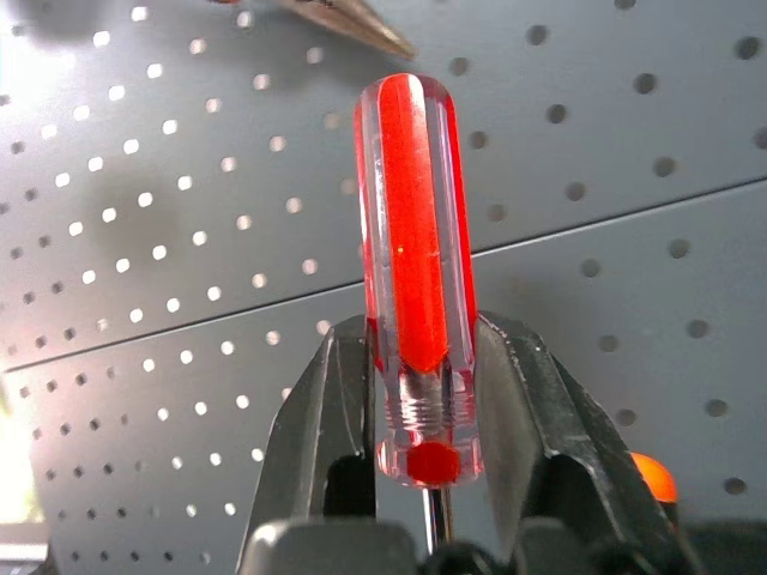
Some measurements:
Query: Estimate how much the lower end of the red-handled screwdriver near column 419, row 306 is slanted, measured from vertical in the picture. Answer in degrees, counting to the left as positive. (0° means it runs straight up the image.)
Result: -5
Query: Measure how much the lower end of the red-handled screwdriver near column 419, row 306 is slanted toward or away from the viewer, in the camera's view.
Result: 5 degrees toward the viewer
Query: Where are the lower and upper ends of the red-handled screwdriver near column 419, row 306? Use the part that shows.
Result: column 439, row 547 and column 399, row 74
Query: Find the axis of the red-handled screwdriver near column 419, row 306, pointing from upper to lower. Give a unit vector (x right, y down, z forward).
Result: x=0.07, y=0.99, z=-0.11
